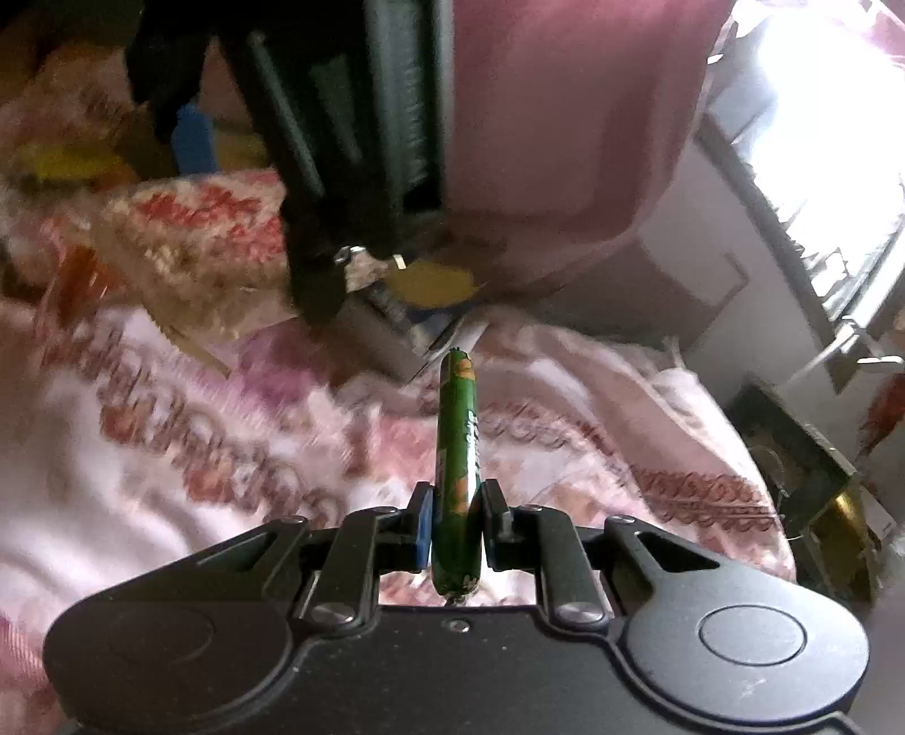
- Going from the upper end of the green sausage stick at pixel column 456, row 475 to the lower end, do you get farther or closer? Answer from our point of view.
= Closer.
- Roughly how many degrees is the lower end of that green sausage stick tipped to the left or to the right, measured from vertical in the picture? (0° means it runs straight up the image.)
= 0°.
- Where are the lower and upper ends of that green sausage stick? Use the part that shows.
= column 456, row 602 and column 457, row 347
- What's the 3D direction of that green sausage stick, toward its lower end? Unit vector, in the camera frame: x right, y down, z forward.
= x=-0.01, y=0.65, z=-0.76
